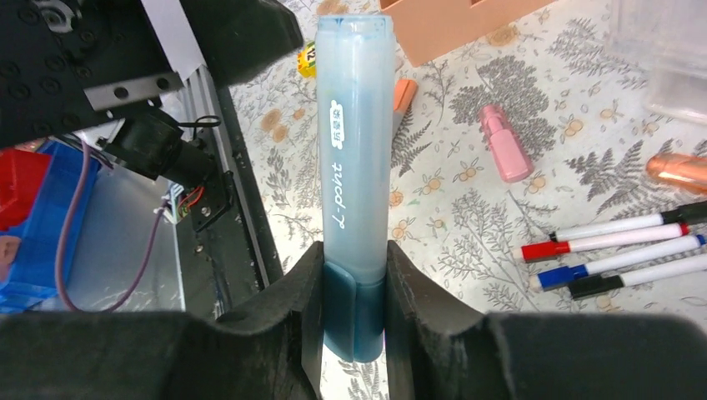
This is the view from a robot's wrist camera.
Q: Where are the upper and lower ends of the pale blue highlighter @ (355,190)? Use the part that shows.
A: (352,14) and (357,361)
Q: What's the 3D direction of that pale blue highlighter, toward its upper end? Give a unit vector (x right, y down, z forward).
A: [-0.01, -0.93, -0.37]
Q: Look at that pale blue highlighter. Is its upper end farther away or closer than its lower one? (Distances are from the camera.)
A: Closer.
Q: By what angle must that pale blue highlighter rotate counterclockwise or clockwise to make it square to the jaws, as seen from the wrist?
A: 0 deg.
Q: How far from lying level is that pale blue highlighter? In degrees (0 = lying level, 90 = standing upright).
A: 41 deg.
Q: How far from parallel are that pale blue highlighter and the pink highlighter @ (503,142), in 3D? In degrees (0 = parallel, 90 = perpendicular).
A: 56 deg.
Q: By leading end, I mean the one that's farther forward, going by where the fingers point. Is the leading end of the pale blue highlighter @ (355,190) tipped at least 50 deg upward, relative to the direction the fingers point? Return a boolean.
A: True
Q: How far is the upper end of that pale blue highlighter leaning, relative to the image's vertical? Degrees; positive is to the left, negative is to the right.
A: 1
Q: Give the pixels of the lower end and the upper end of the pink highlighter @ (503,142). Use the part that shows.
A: (522,179) and (484,106)
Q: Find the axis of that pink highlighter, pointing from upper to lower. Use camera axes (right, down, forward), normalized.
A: [0.14, 0.82, -0.56]
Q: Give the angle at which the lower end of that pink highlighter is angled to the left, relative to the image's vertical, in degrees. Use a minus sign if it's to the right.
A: -27
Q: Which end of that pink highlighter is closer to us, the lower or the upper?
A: Lower.
